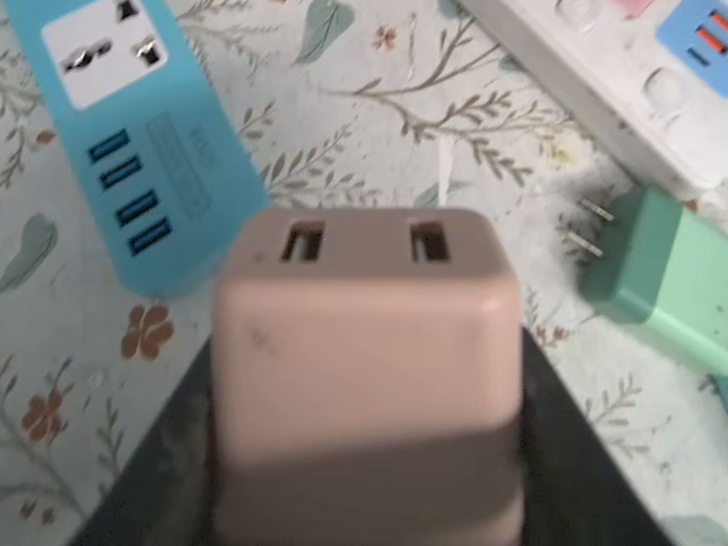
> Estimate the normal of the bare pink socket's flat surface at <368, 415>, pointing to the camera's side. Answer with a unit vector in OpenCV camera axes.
[-0.02, 0.43, -0.90]
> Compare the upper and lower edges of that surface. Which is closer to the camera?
upper
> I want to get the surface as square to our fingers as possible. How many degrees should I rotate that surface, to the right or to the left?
turn it right by 2 degrees
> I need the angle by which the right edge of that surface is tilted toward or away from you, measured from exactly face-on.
toward by 1 degree
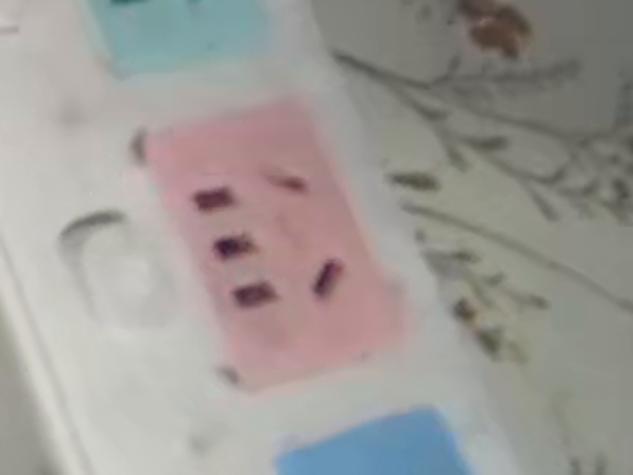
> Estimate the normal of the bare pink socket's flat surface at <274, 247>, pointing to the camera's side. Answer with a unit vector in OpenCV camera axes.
[0.81, -0.12, -0.58]
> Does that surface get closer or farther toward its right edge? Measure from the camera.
farther
